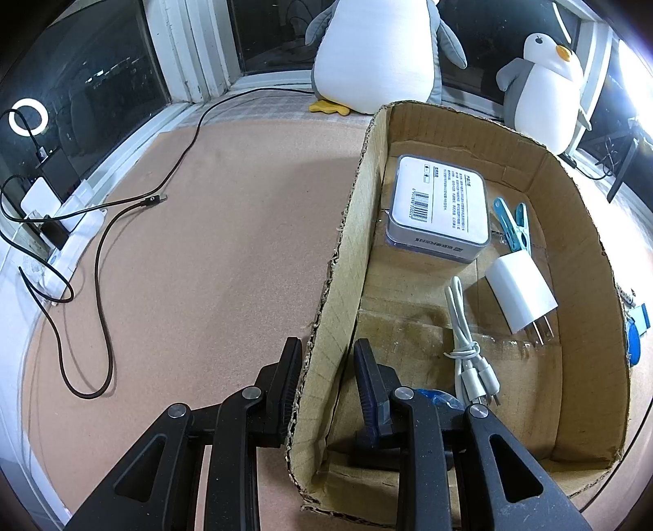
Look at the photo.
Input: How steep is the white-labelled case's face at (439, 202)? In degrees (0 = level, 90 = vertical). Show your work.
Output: Normal (right, down, forward): [-0.11, -0.41, -0.91]
Up: [-0.06, -0.53, -0.85]
Result: 8 degrees.
